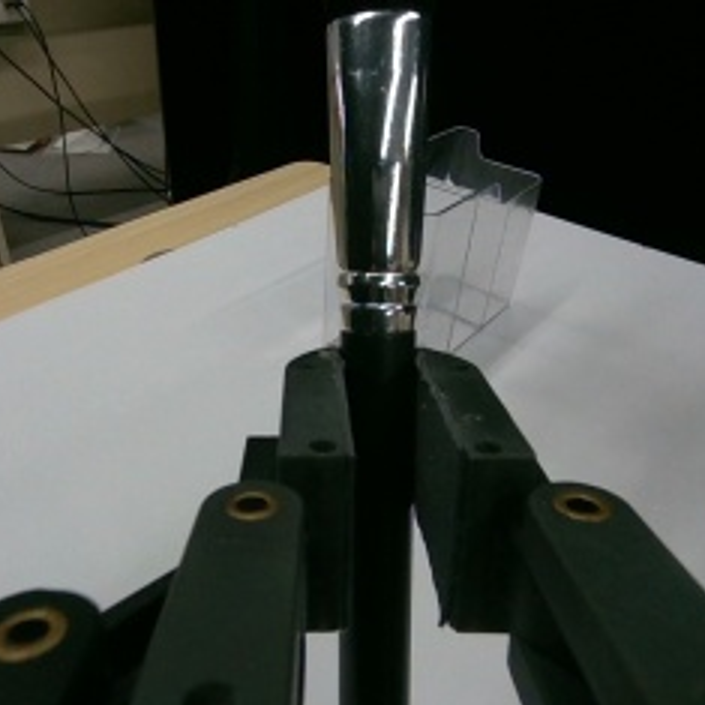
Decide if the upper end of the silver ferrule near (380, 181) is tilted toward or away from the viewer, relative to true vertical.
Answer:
Away from the viewer.
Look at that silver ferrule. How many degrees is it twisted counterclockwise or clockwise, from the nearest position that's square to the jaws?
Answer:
1° counterclockwise.
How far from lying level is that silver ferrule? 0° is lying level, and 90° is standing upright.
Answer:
63°.
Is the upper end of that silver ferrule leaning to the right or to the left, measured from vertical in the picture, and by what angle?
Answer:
0°.
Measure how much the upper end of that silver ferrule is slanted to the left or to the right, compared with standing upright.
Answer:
7° to the left.
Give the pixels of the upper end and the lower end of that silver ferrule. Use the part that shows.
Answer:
(381, 12) and (379, 331)
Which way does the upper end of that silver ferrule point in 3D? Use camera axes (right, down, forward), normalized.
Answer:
(0.00, -0.99, -0.14)
